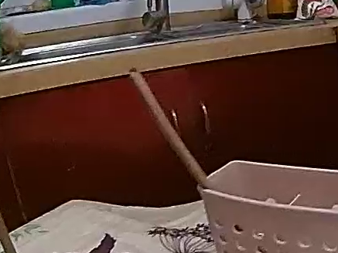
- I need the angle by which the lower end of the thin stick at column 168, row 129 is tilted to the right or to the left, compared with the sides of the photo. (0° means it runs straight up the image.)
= To the right by 32 degrees.
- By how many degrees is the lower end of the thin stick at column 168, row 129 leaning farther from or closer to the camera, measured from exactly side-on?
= Farther from the camera by 10 degrees.
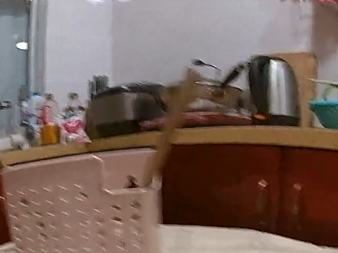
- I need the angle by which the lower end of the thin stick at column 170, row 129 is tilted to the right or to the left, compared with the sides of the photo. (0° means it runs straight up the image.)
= To the left by 22 degrees.
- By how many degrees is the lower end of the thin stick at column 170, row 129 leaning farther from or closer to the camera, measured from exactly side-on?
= Farther from the camera by 26 degrees.
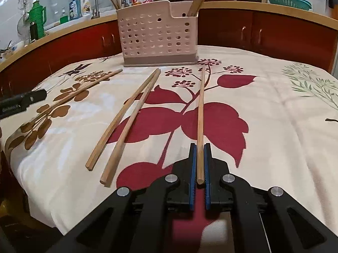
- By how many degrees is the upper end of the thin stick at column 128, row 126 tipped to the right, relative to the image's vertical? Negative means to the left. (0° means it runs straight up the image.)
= 26
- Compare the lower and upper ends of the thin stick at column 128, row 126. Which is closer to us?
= The lower end.
